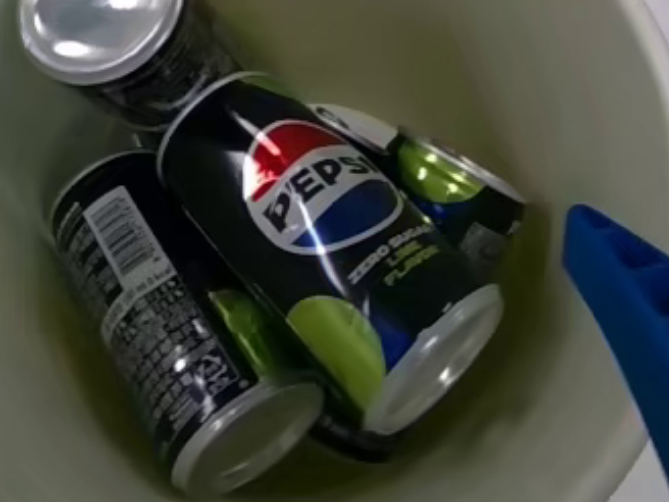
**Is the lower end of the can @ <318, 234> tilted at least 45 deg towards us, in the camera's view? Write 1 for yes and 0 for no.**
0

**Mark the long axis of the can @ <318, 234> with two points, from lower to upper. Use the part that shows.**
<450, 386> and <198, 97>

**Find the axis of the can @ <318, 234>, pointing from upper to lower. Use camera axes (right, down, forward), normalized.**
[0.63, 0.70, -0.34]

